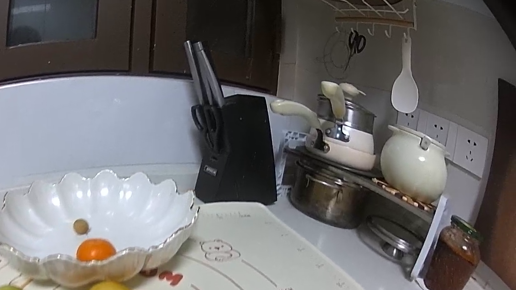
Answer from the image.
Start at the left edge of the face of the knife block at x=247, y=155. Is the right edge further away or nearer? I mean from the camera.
Further away
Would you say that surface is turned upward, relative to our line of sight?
No
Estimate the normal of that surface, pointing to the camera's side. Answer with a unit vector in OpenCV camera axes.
x=0.62, y=0.20, z=-0.76
